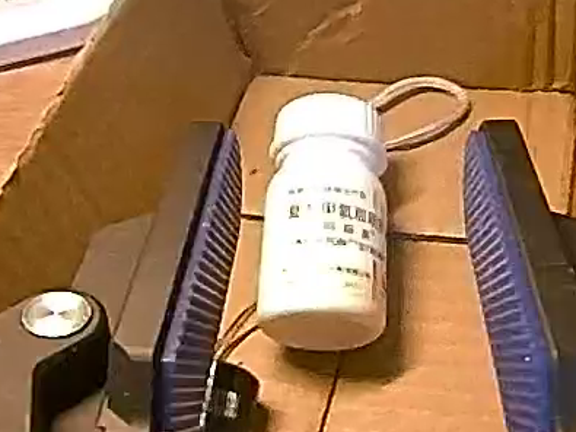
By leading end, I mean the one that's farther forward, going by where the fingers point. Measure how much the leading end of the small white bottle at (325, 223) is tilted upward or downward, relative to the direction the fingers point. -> 29° up
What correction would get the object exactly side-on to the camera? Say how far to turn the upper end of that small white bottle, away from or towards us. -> turn it 27° towards us
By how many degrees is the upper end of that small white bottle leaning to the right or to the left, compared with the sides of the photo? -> 1° right
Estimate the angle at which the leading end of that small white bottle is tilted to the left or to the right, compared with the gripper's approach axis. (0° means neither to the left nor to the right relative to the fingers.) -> 0°
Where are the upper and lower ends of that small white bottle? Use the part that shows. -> (326, 93) and (323, 351)
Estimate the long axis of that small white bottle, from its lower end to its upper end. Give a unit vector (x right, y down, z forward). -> (0.03, -0.89, 0.45)
